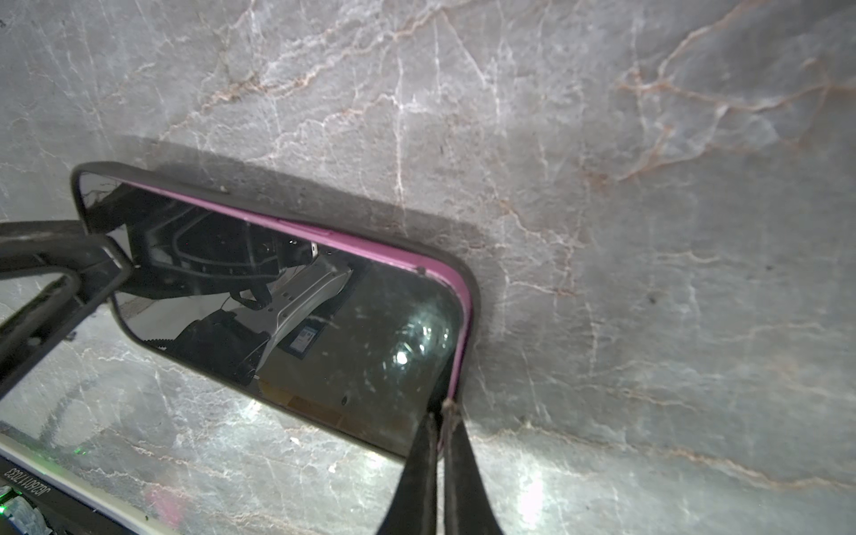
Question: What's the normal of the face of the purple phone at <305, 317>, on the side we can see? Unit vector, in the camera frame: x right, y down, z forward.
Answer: (-0.29, 0.30, -0.91)

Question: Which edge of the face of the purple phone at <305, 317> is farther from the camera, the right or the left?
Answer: the left edge

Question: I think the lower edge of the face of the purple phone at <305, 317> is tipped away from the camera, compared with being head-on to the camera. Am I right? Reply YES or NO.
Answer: YES

